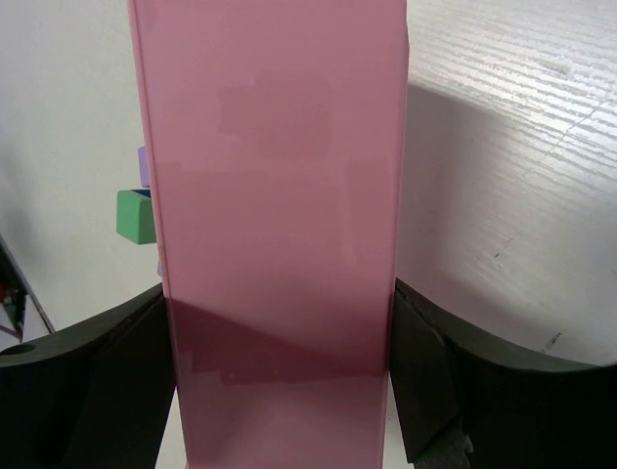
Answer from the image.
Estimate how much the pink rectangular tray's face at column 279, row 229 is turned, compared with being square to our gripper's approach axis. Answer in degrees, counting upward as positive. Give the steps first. Normal (right, down, forward): [0.09, 0.25, -0.96]
Fingers: [0.00, -0.77, 0.64]
Result: 36
